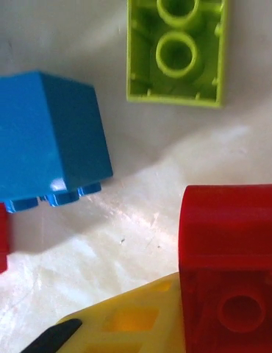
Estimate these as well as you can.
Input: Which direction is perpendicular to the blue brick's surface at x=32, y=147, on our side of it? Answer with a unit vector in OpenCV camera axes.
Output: (-0.37, 0.16, -0.92)
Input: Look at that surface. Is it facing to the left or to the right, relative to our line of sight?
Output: To the left
